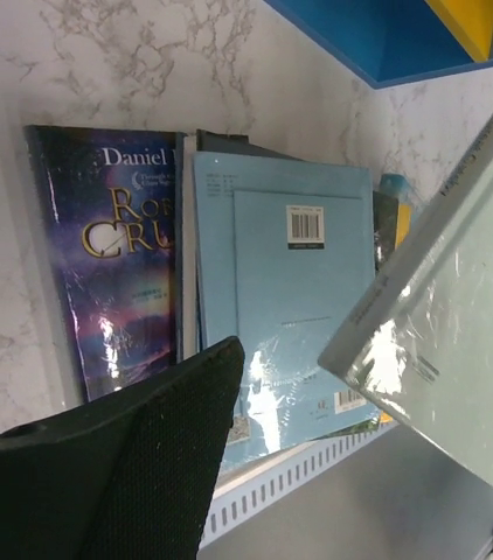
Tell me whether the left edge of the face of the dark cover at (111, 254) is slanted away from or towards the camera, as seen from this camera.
towards the camera

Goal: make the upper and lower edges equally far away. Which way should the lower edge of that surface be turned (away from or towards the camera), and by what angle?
turn it towards the camera by 4°

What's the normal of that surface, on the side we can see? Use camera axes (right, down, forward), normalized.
(0.55, 0.10, -0.83)

